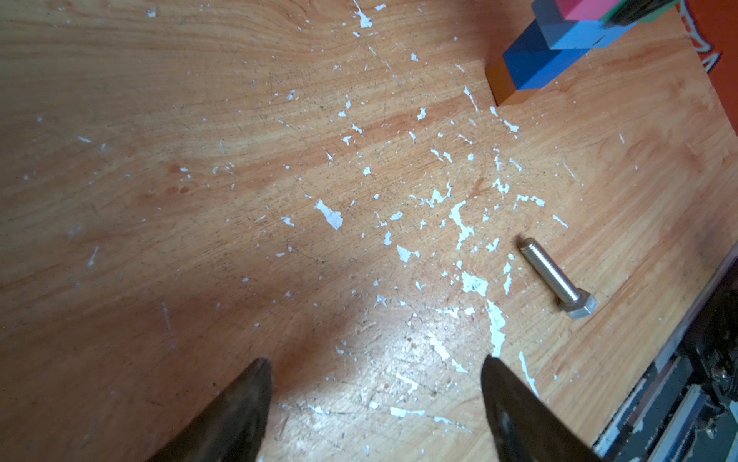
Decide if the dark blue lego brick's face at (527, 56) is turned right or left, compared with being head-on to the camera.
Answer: left
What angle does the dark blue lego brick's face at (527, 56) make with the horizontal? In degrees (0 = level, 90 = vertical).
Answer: 87°
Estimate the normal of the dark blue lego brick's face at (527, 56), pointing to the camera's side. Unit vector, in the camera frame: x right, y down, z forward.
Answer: x=-0.85, y=0.34, z=-0.41
